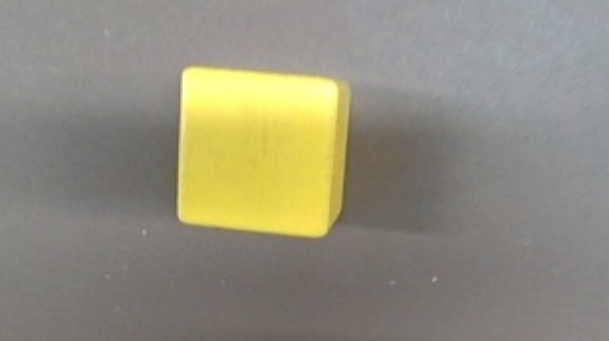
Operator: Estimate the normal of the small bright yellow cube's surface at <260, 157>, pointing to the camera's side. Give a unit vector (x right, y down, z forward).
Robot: [-0.12, 0.10, -0.99]
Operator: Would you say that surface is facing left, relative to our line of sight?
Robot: yep
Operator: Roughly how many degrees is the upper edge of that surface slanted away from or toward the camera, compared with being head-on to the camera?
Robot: 5 degrees toward the camera
